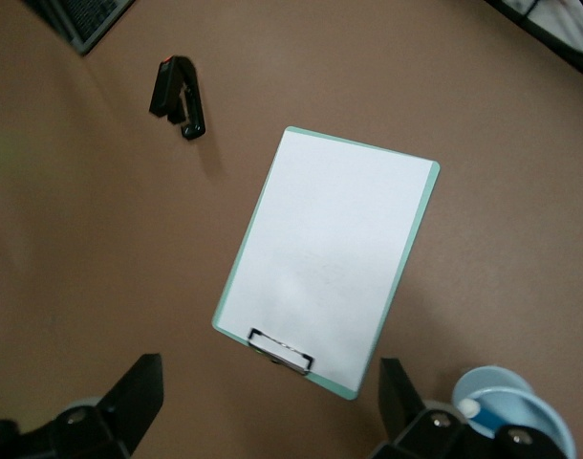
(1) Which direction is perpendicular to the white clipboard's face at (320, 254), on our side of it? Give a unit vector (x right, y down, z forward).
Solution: (-0.37, -0.17, -0.91)
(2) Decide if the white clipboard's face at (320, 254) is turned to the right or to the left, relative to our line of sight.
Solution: to the left
